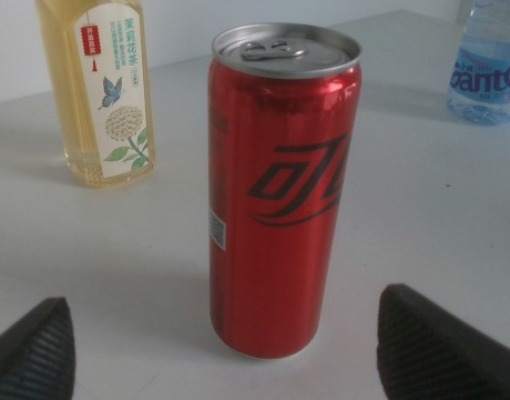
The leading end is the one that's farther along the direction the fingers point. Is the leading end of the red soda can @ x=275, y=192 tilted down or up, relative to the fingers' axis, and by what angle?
74° down
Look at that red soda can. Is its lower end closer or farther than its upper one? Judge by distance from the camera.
farther
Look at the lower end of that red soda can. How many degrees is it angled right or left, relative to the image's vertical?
3° left
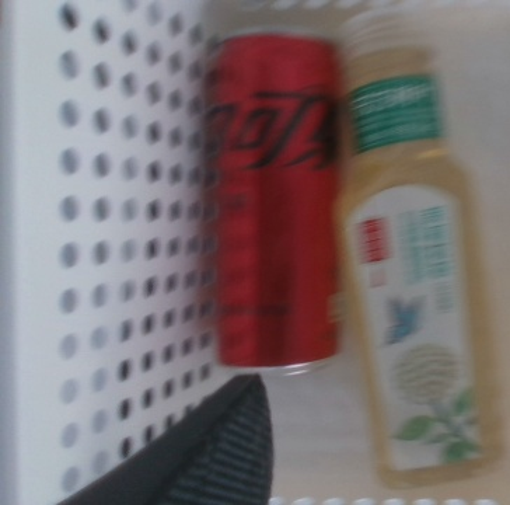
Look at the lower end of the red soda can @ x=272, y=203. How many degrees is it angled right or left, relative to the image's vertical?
2° left
